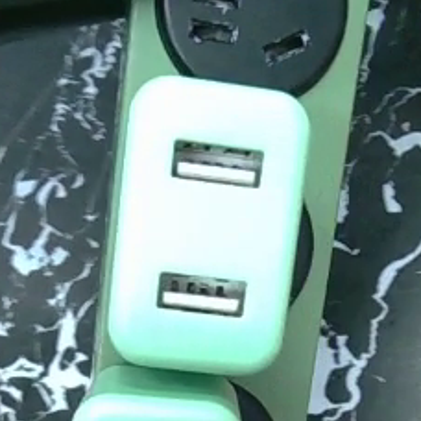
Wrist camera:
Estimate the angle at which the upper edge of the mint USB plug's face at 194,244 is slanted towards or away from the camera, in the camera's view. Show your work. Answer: Normal (right, down, forward): [0.13, -0.15, -0.98]
Result: 6 deg away.
